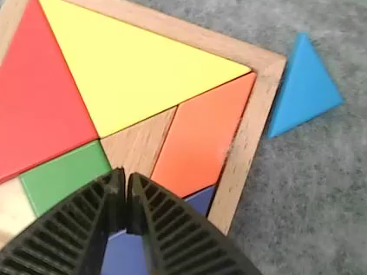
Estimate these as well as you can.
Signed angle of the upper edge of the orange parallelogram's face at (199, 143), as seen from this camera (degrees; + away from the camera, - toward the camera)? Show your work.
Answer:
Normal (right, down, forward): x=0.05, y=-0.06, z=-1.00
Result: 3
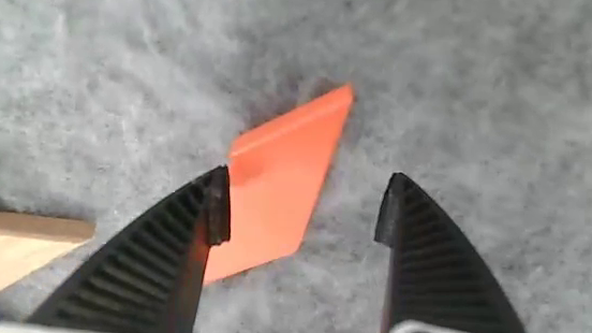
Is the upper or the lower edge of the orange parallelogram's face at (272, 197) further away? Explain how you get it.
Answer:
Normal (right, down, forward): x=0.06, y=0.56, z=-0.82
Result: the lower edge
